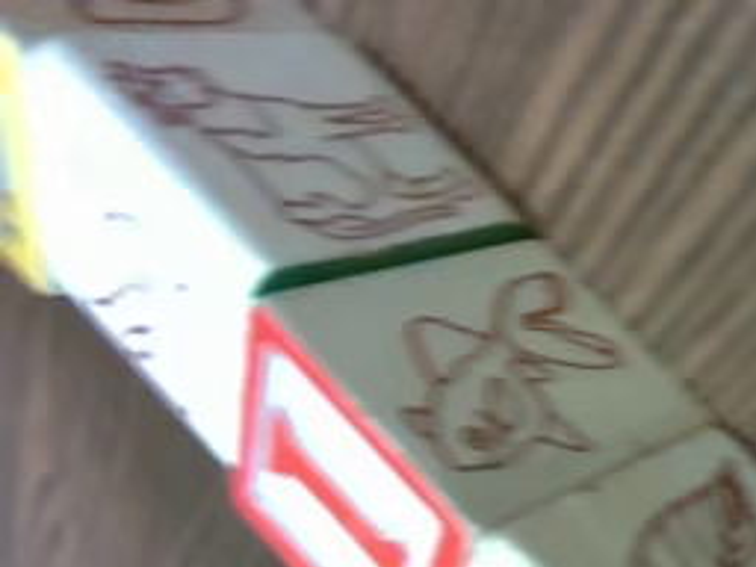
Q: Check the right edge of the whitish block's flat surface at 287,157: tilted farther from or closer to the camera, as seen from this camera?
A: Farther.
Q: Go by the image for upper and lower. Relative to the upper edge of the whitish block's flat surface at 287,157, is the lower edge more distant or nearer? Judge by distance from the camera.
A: Nearer.
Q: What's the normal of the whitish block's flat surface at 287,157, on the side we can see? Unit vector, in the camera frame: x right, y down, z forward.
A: (0.18, -0.71, -0.67)
